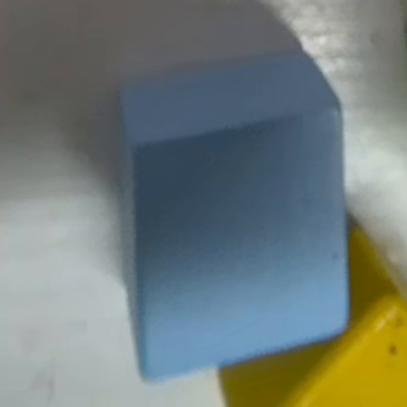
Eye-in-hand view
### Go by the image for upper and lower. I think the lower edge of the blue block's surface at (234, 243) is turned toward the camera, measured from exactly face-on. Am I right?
no

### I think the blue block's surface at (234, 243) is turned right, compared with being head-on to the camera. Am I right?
yes

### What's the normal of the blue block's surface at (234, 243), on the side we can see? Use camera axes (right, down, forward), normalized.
(0.22, 0.56, -0.80)

